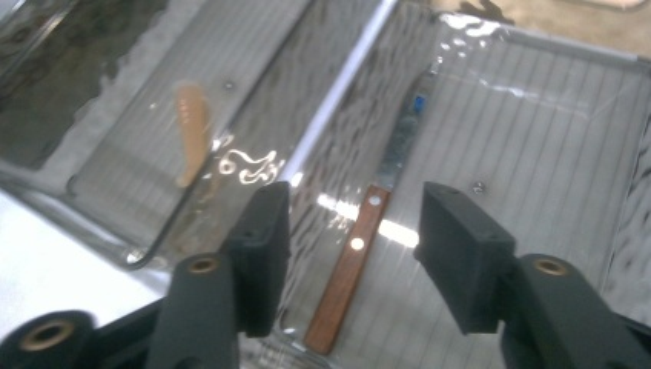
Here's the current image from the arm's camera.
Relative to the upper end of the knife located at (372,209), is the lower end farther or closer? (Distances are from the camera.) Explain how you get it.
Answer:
Ends: lower (315,351); upper (428,70)
Axis, upper to lower (right, down, forward): x=-0.40, y=0.85, z=-0.33
Result: Closer
